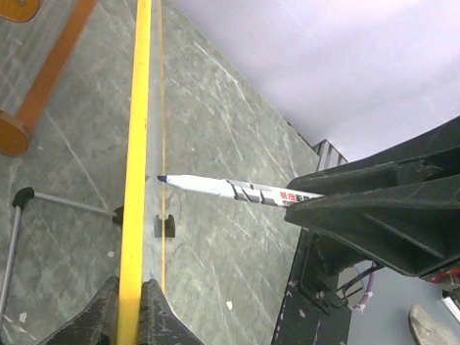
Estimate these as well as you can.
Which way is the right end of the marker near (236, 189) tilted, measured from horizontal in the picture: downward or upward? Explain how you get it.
Ends: right (320, 203); left (157, 177)
Result: down
